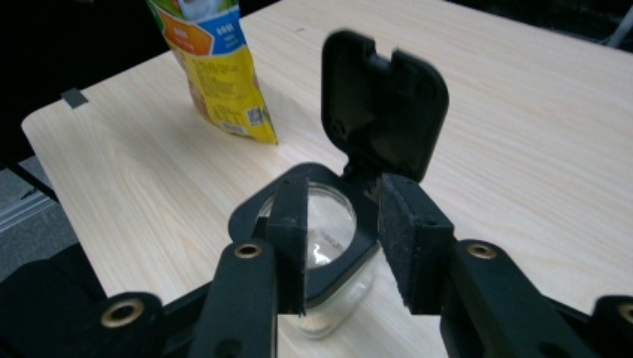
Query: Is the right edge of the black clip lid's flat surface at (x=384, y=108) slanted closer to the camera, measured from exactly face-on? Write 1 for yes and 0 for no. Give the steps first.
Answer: Normal (right, down, forward): (-0.73, 0.50, -0.47)
Result: 1
